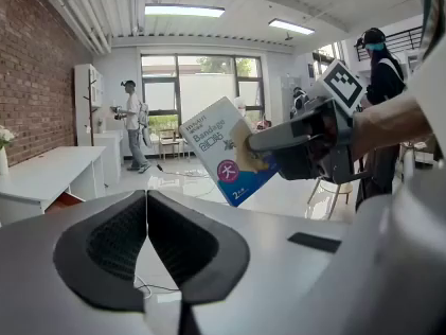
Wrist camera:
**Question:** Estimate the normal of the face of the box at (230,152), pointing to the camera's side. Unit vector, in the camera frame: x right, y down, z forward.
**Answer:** [0.20, 0.06, -0.98]

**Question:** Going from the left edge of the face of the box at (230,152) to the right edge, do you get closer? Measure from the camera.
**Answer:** No

